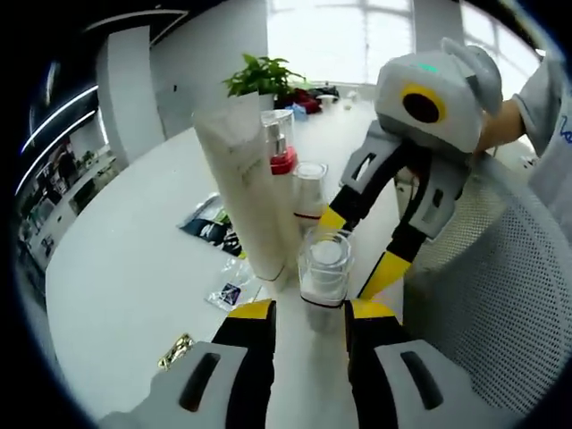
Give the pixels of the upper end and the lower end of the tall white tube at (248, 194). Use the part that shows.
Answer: (226, 100) and (280, 288)
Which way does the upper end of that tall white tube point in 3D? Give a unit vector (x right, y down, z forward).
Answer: [-0.14, -0.78, -0.61]
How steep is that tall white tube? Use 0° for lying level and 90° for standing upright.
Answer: 86°
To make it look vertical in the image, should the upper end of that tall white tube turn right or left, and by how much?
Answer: turn it 16° right
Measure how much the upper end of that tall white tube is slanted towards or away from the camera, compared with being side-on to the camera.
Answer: 40° towards
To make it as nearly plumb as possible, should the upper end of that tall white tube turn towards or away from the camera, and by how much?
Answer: turn it 4° towards the camera
